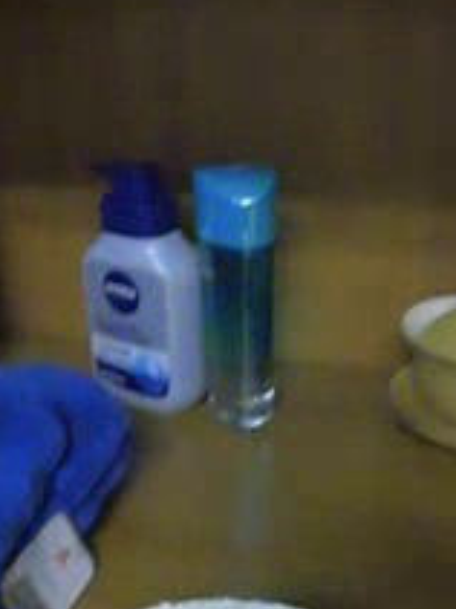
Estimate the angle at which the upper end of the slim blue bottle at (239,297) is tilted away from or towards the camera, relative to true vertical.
4° towards
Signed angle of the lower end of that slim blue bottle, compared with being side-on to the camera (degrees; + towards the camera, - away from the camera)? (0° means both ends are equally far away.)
-28
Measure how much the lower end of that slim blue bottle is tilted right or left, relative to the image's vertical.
1° right
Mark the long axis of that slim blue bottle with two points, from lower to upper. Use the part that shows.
(241,428) and (235,165)
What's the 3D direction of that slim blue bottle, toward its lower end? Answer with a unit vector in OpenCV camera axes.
[0.02, 0.88, 0.47]
